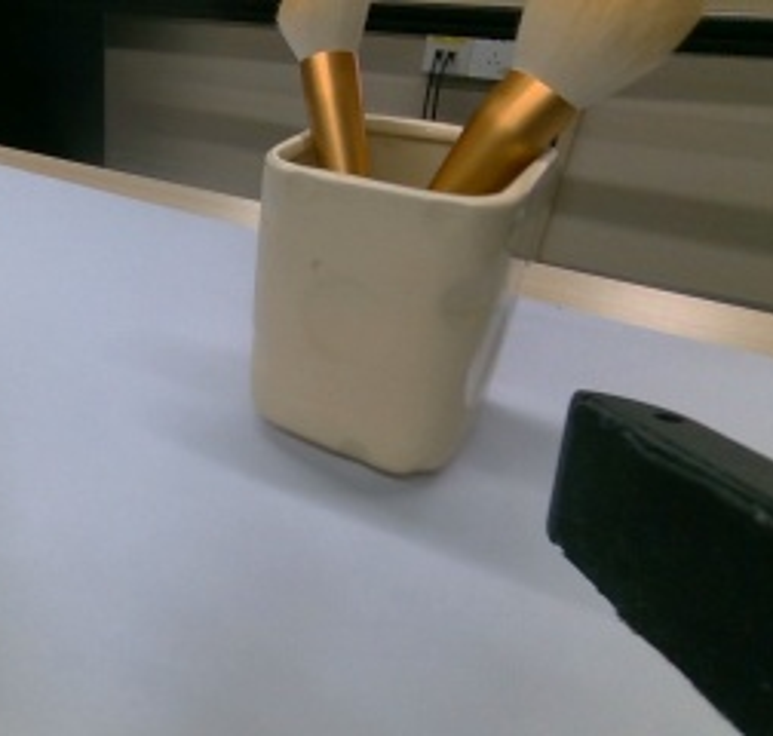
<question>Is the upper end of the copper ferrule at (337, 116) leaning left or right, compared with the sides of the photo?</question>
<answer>left</answer>
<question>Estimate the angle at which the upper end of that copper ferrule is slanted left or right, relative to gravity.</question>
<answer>left by 17 degrees</answer>
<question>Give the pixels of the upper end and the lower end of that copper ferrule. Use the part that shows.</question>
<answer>(327, 50) and (346, 178)</answer>
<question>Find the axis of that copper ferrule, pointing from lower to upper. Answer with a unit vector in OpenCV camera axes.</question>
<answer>x=-0.14, y=-0.99, z=-0.10</answer>
